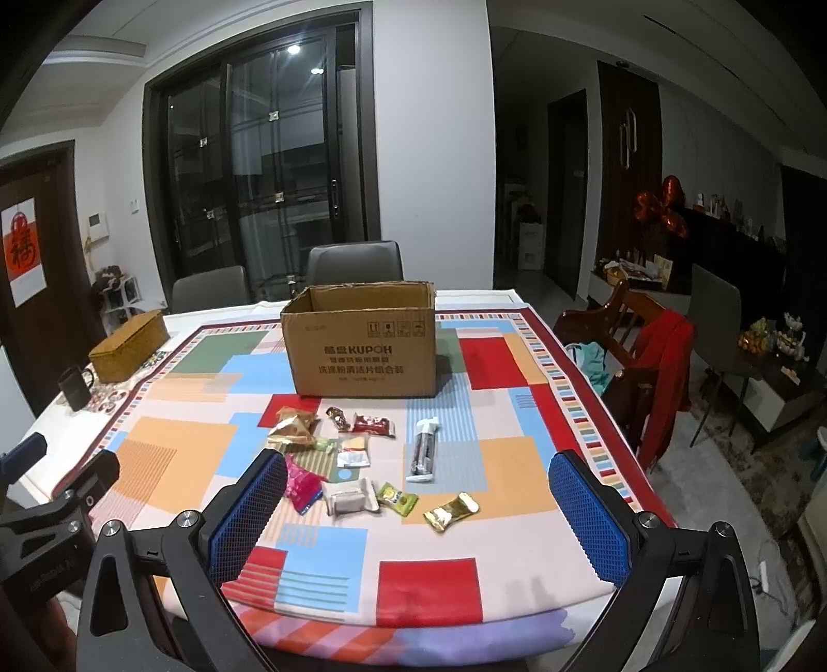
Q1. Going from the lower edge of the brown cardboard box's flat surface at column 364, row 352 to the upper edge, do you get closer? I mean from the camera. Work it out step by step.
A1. Normal (right, down, forward): x=-0.04, y=0.44, z=-0.90
Result: Yes

